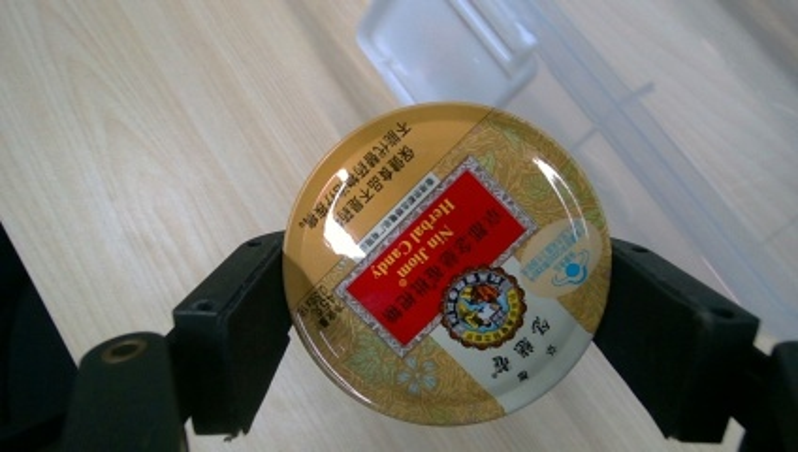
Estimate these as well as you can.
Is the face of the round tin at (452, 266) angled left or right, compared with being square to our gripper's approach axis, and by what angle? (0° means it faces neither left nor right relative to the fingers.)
Left by 2 degrees.
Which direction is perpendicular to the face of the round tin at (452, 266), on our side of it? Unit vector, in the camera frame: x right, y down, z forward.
[-0.02, 0.01, -1.00]
